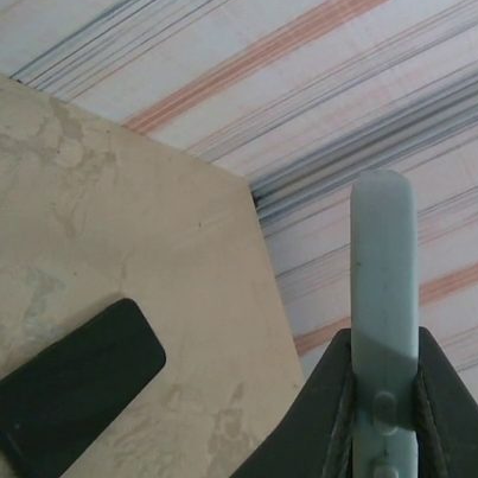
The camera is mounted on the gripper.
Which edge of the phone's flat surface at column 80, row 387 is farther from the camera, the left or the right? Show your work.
Normal (right, down, forward): (0.80, -0.38, -0.47)
Result: Right.
